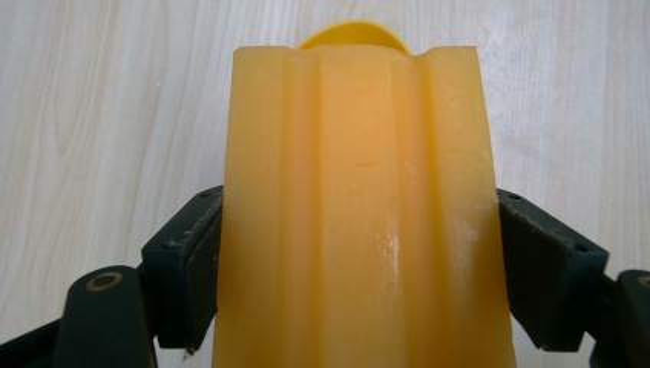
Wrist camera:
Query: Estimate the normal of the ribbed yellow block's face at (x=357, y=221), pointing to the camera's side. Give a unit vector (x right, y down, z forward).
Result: (0.00, -0.18, -0.98)
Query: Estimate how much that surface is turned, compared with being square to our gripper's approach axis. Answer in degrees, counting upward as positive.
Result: 28
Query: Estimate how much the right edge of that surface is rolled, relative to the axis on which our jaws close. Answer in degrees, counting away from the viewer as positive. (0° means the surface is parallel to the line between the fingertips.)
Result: 0
